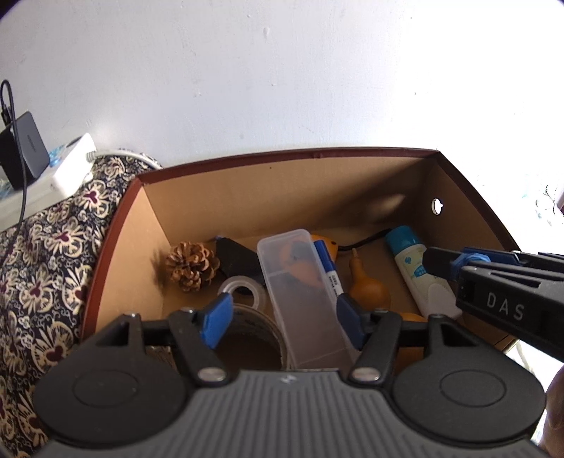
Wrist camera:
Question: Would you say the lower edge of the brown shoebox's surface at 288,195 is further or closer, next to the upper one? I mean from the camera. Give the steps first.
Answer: Normal (right, down, forward): (0.13, 0.72, -0.68)
Result: further

